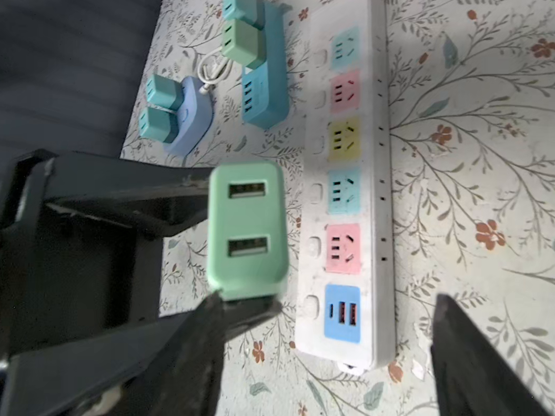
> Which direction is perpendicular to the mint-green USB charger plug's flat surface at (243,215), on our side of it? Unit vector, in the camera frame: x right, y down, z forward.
x=0.03, y=-0.31, z=-0.95
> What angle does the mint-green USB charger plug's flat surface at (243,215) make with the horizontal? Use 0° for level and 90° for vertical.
51 degrees
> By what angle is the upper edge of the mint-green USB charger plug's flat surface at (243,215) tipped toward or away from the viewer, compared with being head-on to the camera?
away by 17 degrees
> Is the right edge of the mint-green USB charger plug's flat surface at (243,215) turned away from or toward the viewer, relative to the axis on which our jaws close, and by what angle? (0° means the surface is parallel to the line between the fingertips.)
away by 9 degrees
